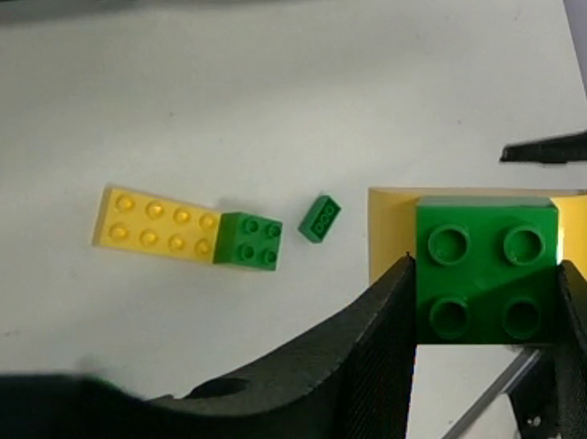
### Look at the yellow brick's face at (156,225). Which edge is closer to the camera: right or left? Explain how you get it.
Normal (right, down, forward): x=0.58, y=-0.06, z=-0.81
Result: Left.

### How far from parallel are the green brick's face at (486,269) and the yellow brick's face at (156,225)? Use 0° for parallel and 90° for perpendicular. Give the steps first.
Normal (right, down, forward): x=-0.31, y=0.05, z=-0.95
Other normal: x=0.58, y=-0.06, z=-0.81
Result: 54 degrees.

